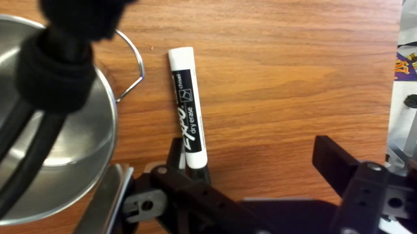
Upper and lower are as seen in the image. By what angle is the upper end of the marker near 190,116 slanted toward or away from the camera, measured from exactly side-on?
toward by 11°
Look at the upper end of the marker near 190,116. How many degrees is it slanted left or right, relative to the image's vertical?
left by 8°
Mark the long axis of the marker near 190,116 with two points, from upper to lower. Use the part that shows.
180,47 and 200,185
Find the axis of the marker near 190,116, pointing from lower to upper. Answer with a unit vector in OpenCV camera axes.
(-0.13, -0.97, -0.19)
